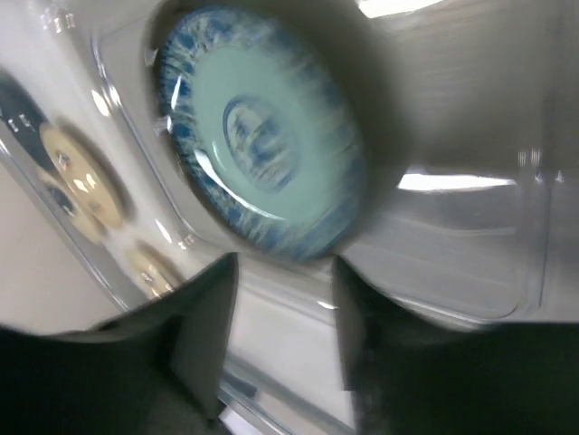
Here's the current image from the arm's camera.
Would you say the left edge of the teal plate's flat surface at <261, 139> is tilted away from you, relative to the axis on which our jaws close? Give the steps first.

Normal (right, down, forward): x=-0.59, y=0.48, z=-0.65
Line between the fingertips: x=1.00, y=0.00, z=-0.03
Result: yes

